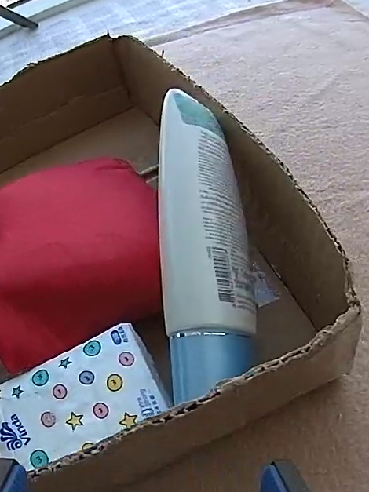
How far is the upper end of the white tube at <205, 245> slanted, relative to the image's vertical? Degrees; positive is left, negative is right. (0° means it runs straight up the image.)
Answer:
5
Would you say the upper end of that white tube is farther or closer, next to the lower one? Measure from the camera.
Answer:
farther
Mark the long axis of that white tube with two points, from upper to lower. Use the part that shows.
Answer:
<188, 87> and <217, 404>
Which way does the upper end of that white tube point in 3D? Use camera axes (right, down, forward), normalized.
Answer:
[-0.07, -0.92, 0.38]
